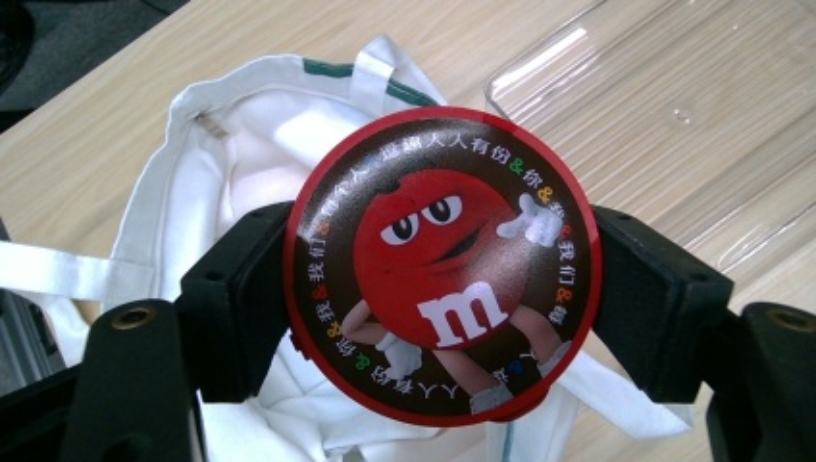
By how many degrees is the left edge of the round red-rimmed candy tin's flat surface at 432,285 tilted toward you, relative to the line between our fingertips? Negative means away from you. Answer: -2
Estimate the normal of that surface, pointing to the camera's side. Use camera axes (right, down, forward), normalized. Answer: x=-0.03, y=-0.01, z=-1.00
